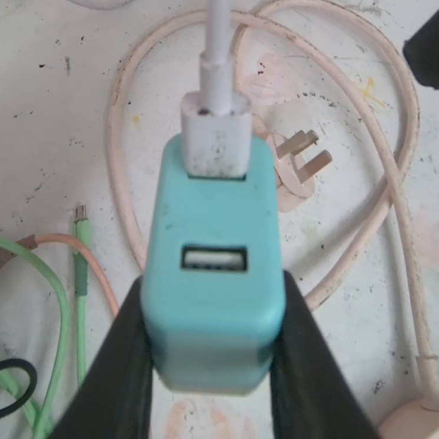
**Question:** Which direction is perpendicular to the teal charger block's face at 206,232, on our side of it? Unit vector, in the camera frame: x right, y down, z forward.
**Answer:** x=0.04, y=-0.41, z=-0.91

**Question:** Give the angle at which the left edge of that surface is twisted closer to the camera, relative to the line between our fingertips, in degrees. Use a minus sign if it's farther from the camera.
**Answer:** 1

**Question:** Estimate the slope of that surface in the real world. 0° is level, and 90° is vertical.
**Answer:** 20°

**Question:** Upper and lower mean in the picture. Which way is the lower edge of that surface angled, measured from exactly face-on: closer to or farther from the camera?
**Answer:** closer

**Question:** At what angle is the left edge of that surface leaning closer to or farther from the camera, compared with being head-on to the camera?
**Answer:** closer by 1°

